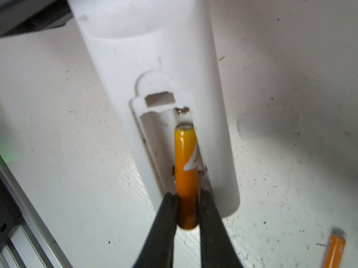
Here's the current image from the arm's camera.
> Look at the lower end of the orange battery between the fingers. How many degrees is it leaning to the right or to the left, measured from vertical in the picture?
1° to the right
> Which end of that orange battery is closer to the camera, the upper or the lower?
The upper end
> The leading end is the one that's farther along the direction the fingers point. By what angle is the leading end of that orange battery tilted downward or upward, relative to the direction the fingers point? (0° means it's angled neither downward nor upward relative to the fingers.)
68° upward
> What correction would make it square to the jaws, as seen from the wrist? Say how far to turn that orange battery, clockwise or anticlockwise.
Turn it 1° clockwise
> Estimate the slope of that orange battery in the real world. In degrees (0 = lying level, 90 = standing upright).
16°
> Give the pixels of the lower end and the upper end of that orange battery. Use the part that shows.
(188, 229) and (186, 123)
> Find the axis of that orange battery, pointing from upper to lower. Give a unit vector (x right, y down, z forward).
[0.02, 0.95, 0.30]
